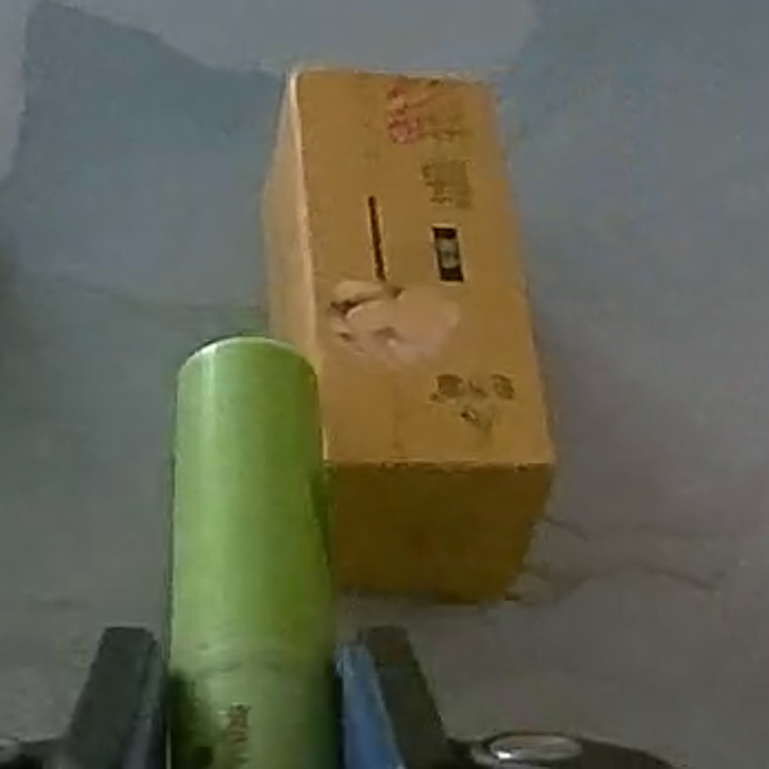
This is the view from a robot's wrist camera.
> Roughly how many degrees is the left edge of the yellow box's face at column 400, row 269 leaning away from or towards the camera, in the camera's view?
Towards by 13 degrees
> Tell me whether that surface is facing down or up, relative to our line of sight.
Up
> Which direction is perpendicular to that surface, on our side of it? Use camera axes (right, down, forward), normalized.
[0.17, -0.58, -0.79]
